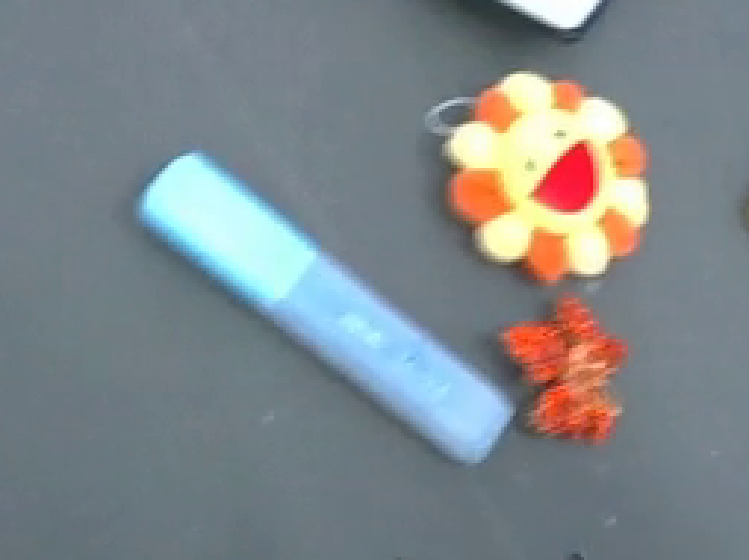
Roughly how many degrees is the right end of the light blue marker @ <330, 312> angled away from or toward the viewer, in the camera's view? Away by 2°
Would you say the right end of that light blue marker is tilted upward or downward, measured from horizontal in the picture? Down
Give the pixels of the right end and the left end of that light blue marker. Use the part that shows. <497, 440> and <154, 177>
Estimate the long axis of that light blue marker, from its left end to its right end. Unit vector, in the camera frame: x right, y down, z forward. [0.79, 0.61, 0.05]
